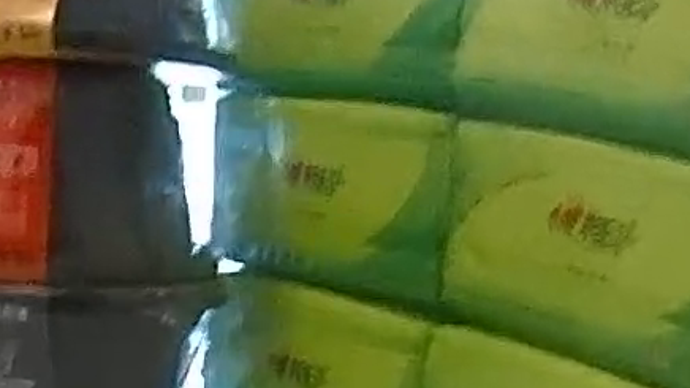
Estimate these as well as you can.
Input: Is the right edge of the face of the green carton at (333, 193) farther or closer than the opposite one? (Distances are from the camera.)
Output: Closer.
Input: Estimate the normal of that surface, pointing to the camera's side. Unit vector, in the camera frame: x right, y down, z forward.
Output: (-0.69, -0.06, -0.72)
